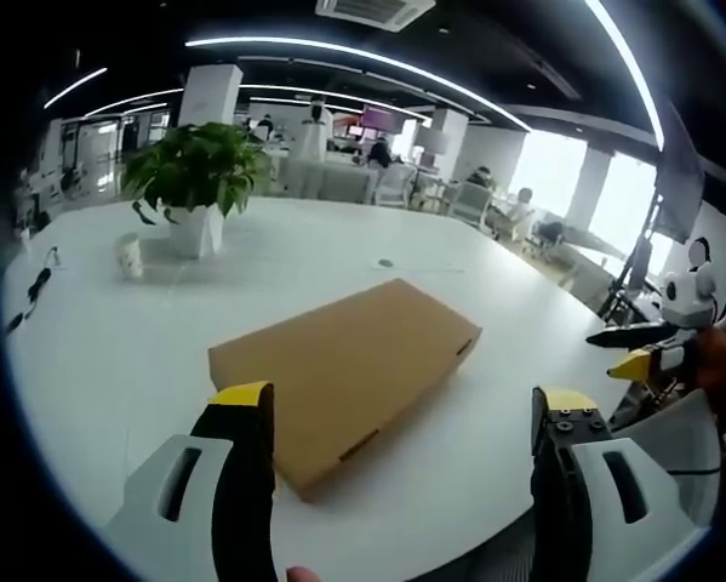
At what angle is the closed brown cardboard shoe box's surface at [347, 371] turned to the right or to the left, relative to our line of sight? Right by 9°
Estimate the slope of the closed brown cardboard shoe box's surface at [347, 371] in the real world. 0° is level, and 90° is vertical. 0°
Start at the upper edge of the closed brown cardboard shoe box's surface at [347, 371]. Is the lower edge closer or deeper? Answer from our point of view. Closer
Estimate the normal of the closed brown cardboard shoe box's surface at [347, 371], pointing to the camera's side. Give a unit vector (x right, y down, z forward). [0.18, -0.83, -0.53]
